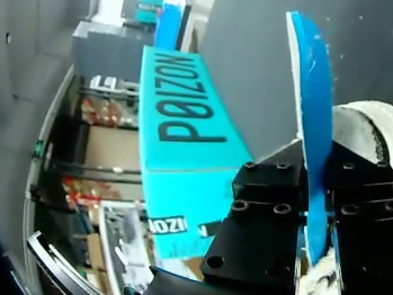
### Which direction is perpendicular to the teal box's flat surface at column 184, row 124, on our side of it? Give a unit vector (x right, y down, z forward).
x=0.13, y=-0.73, z=-0.67

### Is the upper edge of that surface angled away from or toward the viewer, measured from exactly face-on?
away

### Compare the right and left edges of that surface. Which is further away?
right

